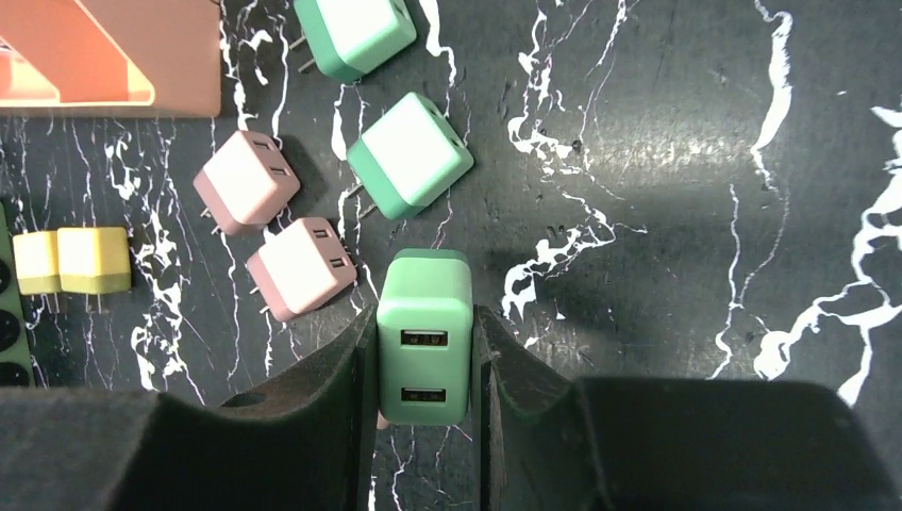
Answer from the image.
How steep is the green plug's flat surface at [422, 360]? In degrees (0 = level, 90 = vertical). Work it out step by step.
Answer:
Normal (right, down, forward): [0.00, 0.30, -0.95]
Up: [-0.38, 0.12, -0.92]
Result: 25°
